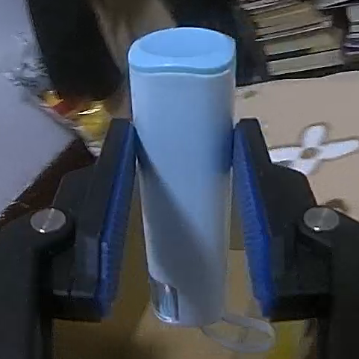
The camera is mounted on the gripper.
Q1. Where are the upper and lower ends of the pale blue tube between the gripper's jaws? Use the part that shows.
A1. [184, 27] and [187, 326]

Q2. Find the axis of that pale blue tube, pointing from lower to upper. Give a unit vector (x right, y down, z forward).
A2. x=-0.01, y=-0.88, z=-0.47

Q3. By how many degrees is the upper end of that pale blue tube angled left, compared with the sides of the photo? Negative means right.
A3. 1

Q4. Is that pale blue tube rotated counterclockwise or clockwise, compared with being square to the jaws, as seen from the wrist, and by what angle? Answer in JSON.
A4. {"direction": "counterclockwise", "degrees": 1}

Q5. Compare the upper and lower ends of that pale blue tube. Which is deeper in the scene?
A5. The lower end

